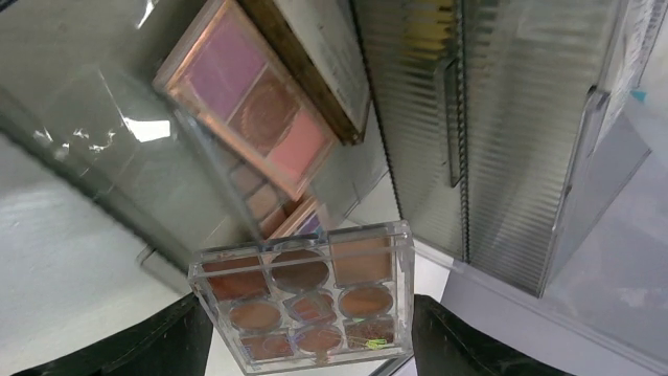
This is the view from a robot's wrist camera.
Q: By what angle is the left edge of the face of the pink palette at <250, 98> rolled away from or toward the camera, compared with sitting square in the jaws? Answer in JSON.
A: {"direction": "toward", "degrees": 44}
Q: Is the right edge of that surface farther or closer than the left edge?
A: farther
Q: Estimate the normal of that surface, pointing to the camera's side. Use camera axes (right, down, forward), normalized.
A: [0.70, 0.38, -0.61]
